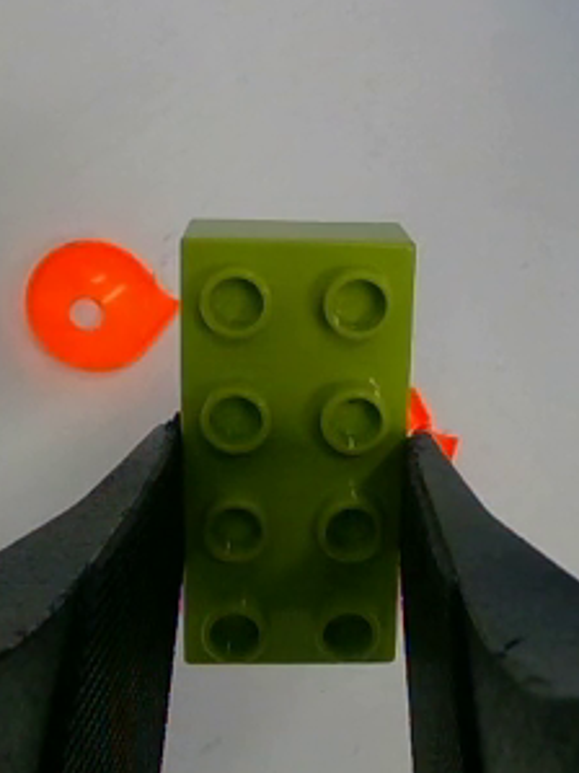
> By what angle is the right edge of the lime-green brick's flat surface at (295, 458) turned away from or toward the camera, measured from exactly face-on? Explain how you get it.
Normal (right, down, forward): [0.00, 0.24, -0.97]
Result: 0 deg
